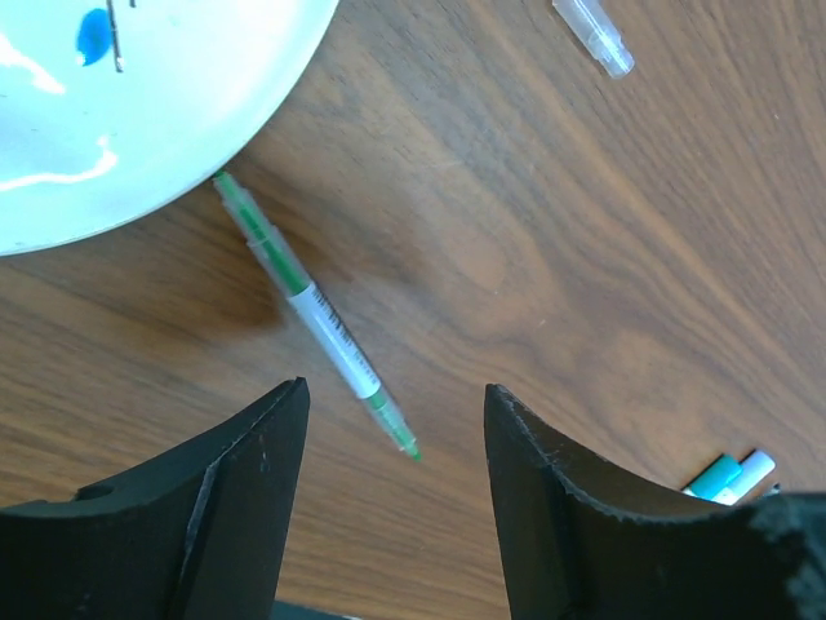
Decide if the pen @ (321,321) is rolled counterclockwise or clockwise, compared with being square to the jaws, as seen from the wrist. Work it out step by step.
Ends: upper (218,173); lower (418,460)
Axis, lower to upper (right, down, forward): [-0.42, -0.75, -0.52]
Fingers: [0.00, -0.74, 0.67]
Result: counterclockwise
